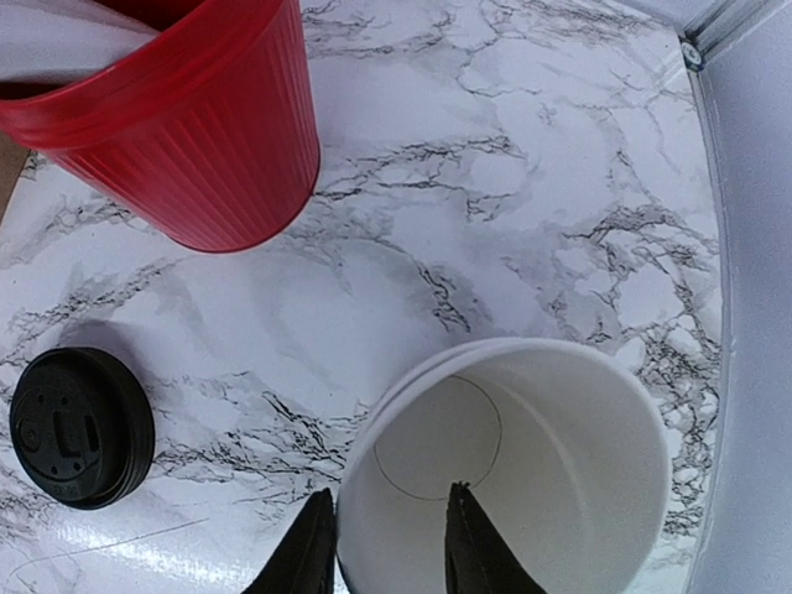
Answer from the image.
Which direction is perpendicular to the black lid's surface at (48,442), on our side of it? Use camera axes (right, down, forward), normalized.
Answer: (0.01, -0.13, -0.99)
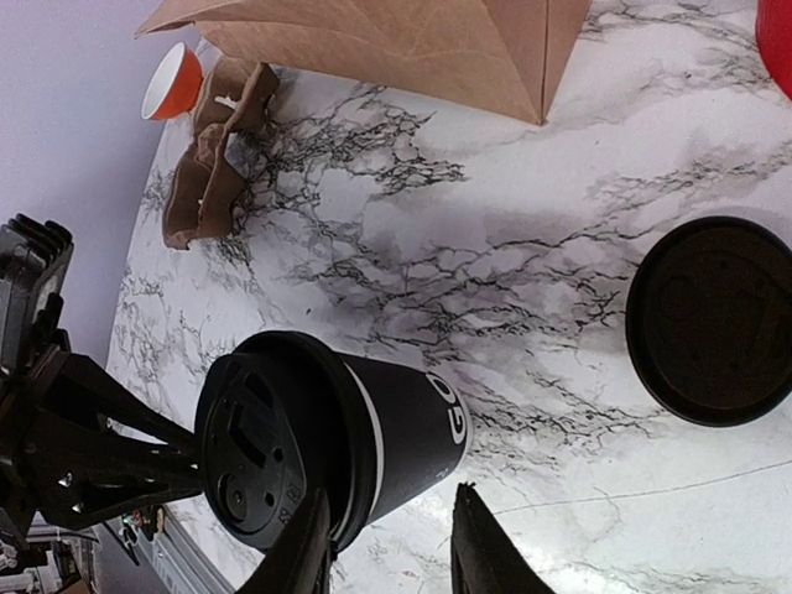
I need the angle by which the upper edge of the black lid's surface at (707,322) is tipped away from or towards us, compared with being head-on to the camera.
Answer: 6° away from us.
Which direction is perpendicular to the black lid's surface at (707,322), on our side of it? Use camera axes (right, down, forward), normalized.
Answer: (-0.58, -0.15, -0.80)
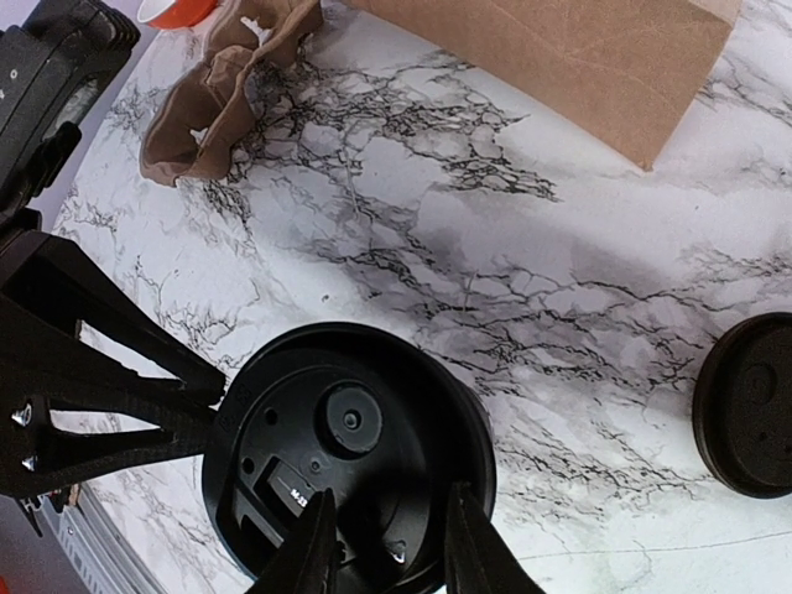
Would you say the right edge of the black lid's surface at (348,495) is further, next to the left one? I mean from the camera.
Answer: No.
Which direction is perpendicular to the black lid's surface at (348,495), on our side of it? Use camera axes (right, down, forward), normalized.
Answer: (-0.37, -0.21, -0.91)
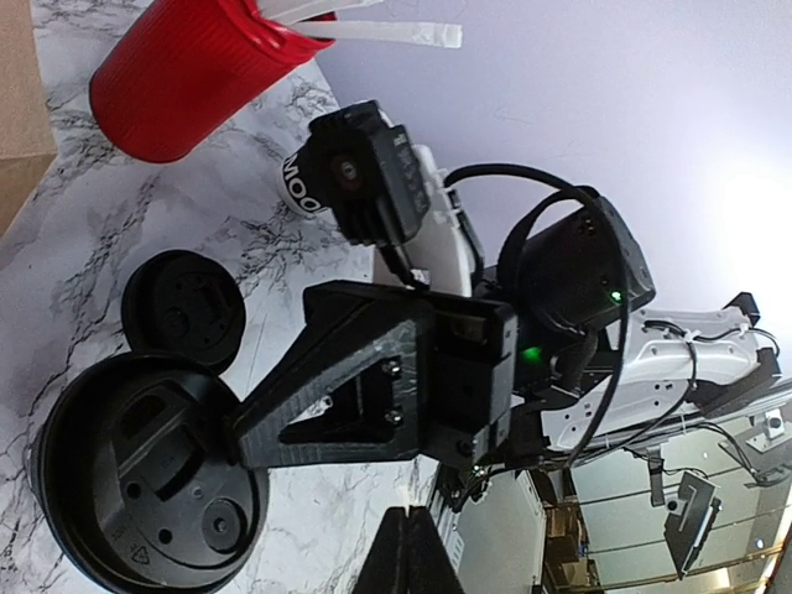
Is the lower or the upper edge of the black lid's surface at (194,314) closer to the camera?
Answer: The lower edge.
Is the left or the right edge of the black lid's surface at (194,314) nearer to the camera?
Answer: The left edge.
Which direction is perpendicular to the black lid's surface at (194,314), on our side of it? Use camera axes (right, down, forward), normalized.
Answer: (0.84, -0.27, -0.46)
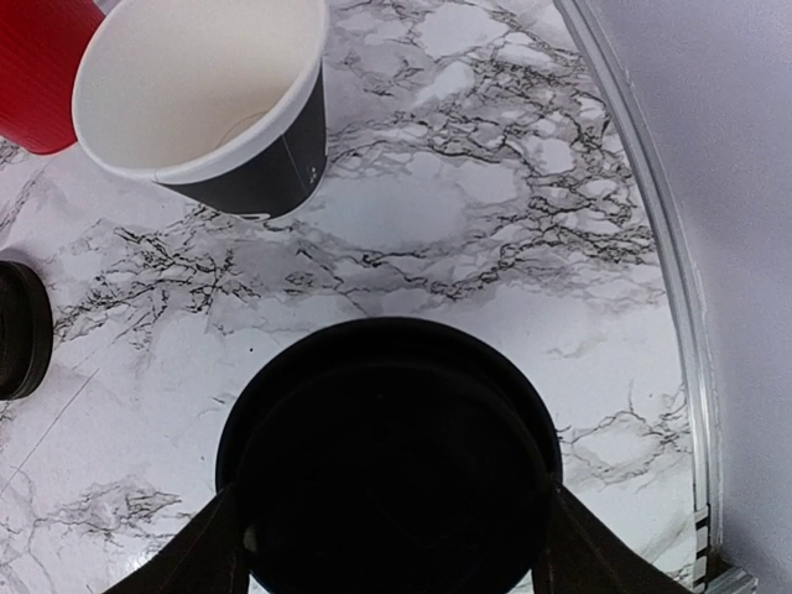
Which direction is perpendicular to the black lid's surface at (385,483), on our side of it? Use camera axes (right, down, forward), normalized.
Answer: (-0.01, -0.02, -1.00)
